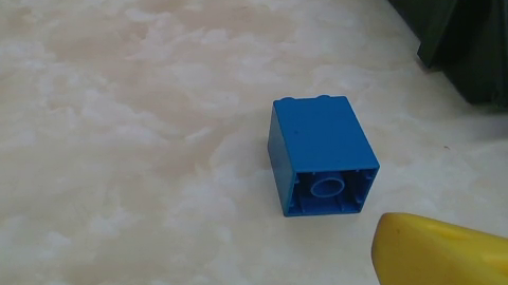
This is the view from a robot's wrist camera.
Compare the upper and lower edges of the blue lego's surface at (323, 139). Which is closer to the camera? The lower edge
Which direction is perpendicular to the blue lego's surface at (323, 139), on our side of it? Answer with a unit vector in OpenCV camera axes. [0.06, -0.64, -0.76]
